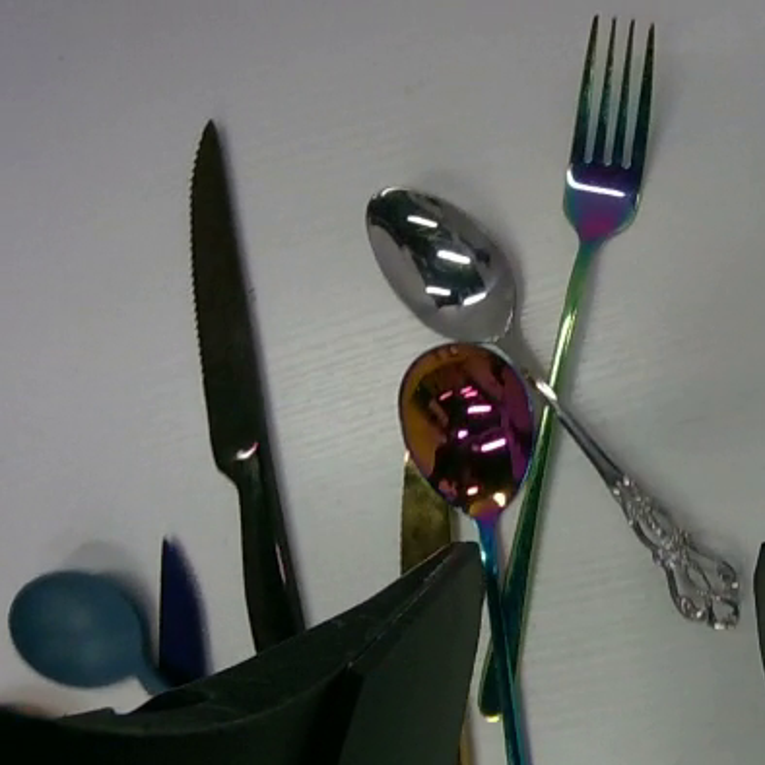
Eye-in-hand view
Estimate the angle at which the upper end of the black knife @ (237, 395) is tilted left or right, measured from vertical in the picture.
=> 9° left
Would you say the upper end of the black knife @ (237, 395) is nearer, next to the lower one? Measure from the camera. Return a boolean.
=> false
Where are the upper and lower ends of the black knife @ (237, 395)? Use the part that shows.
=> (193, 122) and (280, 646)
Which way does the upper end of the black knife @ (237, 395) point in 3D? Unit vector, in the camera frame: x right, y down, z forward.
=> [-0.15, -0.97, 0.18]
